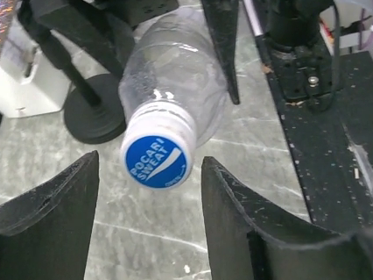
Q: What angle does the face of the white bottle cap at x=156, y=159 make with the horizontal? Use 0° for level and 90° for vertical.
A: 55°
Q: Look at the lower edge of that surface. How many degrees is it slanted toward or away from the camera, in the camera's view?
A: Away by 32°
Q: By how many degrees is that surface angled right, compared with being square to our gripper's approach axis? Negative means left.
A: -7
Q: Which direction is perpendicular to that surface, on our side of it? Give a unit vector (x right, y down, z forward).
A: [-0.06, 0.48, -0.87]
